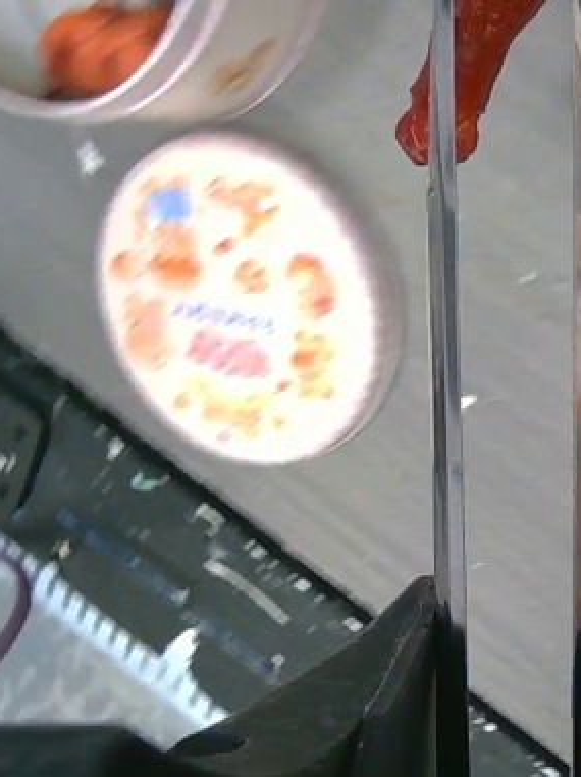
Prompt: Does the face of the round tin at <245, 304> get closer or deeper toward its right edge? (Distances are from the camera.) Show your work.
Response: Normal (right, down, forward): x=-0.53, y=0.25, z=-0.81
Result: closer

